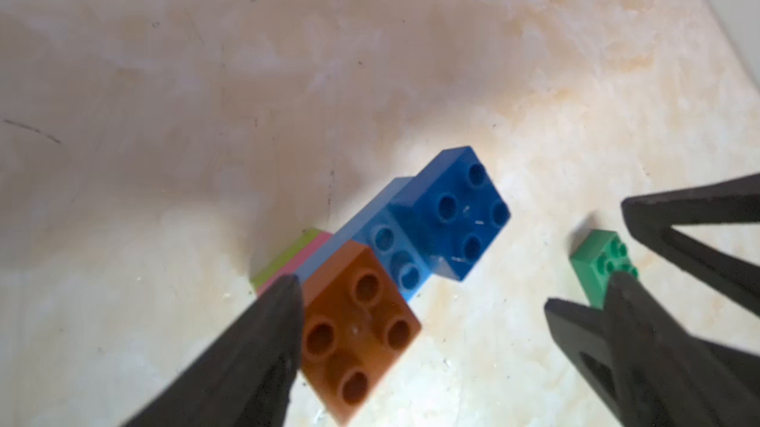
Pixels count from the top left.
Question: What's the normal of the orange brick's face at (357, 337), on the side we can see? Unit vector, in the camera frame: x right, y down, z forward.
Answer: (0.33, 0.04, -0.94)

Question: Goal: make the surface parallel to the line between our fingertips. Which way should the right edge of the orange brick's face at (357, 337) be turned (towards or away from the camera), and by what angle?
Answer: Turn it towards the camera by 29°

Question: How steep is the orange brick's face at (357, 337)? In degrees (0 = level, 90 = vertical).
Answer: 2°

